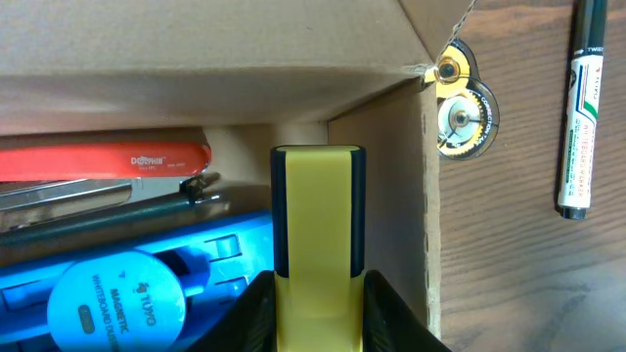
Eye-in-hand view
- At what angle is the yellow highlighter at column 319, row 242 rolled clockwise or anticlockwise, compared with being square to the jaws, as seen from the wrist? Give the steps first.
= Ends: upper column 319, row 145; lower column 319, row 351
Axis, lower to upper (right, down, forward): x=0.00, y=-1.00, z=-0.10
Fingers: x=0.01, y=-0.44, z=0.90
Result: 1 deg anticlockwise
